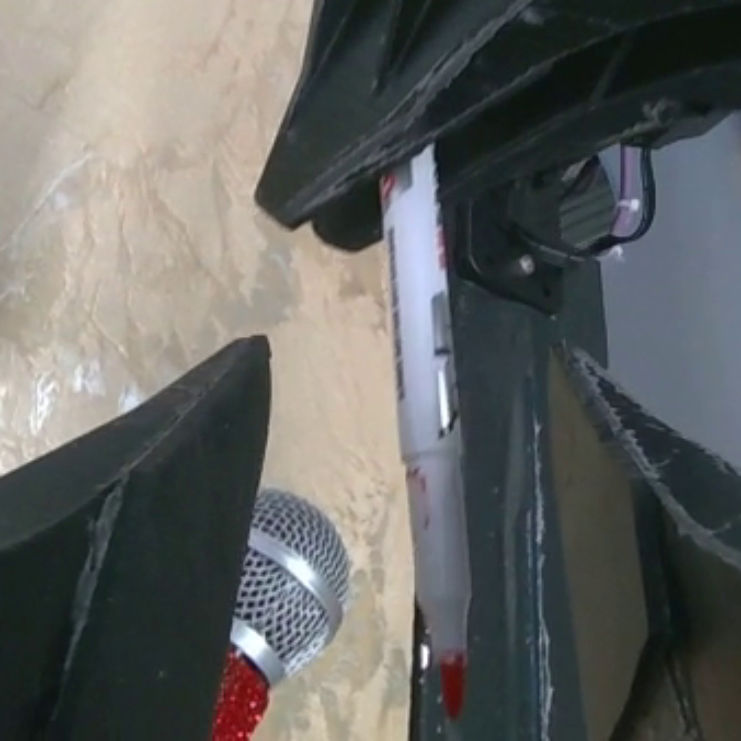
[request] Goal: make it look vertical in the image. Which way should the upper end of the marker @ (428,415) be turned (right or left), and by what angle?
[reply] turn it right by 5°
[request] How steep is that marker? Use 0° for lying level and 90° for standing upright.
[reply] 0°
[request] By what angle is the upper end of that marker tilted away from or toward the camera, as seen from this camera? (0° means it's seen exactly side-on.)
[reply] away by 14°
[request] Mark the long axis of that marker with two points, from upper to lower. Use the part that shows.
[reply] (406,149) and (454,718)
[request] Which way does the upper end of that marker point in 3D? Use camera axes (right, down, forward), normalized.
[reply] (-0.06, -0.96, 0.28)
